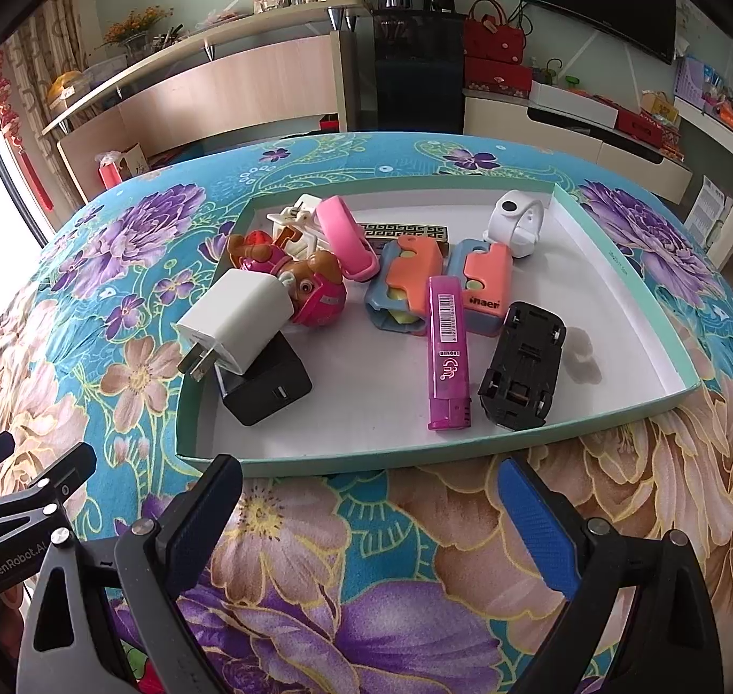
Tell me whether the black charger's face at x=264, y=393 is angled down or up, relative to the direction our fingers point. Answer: down
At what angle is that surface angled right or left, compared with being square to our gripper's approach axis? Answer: right by 33 deg
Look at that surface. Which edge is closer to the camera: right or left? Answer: the left edge
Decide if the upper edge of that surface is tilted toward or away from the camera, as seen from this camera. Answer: toward the camera
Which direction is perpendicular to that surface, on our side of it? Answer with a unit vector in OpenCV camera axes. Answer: x=0.48, y=0.59, z=-0.65
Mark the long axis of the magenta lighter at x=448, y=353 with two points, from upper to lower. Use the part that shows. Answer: x=444, y=275 and x=448, y=431
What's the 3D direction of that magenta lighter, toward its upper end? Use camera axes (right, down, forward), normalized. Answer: x=0.04, y=-0.95, z=0.31
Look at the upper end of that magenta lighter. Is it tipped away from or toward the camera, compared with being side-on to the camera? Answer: away from the camera
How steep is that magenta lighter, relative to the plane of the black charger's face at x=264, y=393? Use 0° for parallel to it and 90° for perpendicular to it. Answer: 48 deg
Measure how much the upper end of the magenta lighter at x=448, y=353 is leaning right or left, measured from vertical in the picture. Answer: left by 2 deg
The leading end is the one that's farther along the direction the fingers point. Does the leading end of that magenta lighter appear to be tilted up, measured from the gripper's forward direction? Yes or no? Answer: yes
